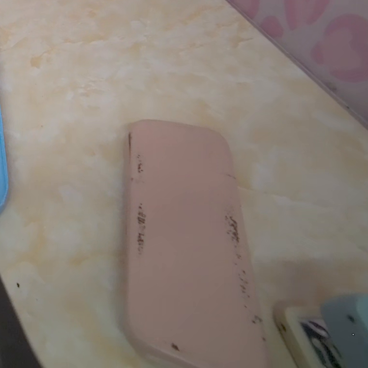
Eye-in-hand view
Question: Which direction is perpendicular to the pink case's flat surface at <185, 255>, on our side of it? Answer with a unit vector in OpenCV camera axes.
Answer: x=0.24, y=-0.52, z=-0.82

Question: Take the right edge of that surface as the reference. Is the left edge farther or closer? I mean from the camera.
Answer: Closer.

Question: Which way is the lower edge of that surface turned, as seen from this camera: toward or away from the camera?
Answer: Toward the camera.

